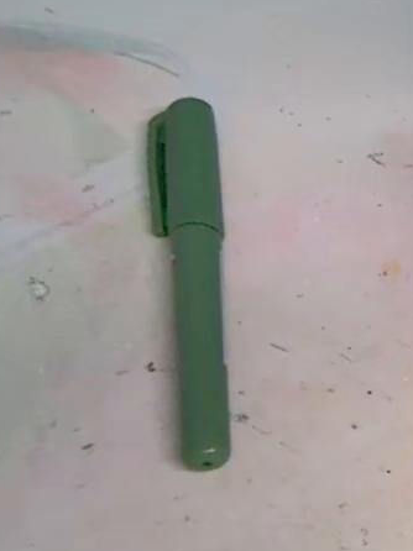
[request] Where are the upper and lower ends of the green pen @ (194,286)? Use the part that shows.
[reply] (179,96) and (209,469)
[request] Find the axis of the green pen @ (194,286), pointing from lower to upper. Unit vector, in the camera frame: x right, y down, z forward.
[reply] (-0.03, -0.74, 0.68)
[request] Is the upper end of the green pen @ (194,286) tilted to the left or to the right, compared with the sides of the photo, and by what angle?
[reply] To the left by 5°.
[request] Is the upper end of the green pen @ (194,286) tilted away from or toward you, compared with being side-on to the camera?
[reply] Away from me.
